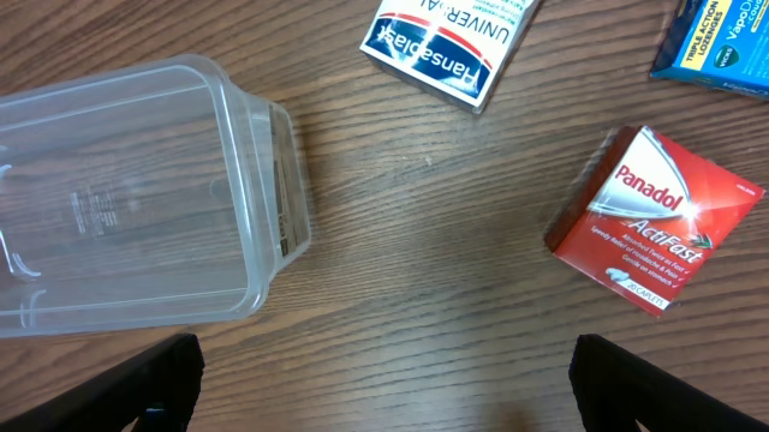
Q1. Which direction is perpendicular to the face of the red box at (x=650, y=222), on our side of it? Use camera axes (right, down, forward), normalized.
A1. x=-0.22, y=0.14, z=-0.96

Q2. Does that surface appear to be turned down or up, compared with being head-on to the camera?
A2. Down

